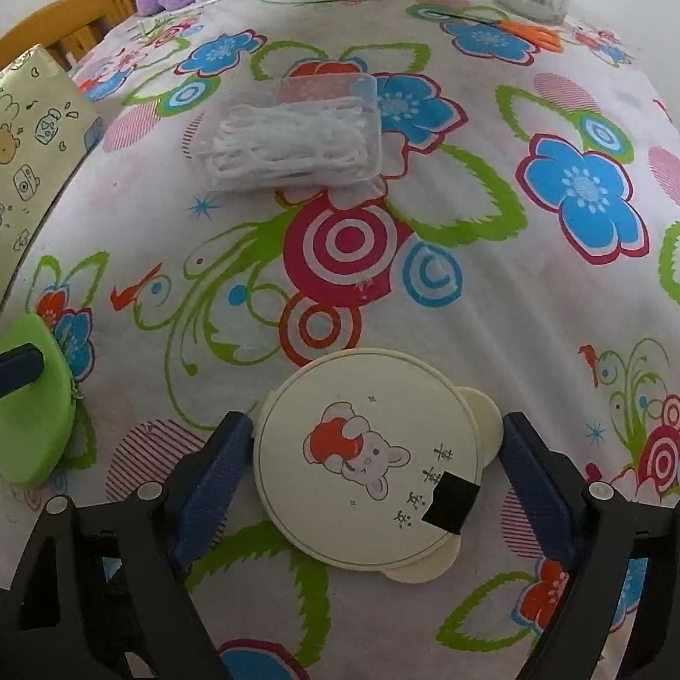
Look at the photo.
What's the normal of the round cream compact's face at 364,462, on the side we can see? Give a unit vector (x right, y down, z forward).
x=-0.13, y=-0.28, z=-0.95
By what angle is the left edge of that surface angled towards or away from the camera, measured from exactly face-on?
Away from the camera by 4 deg.
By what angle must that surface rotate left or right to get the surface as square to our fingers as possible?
Turn it right by 3 deg.
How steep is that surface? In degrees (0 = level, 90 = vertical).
2 deg.
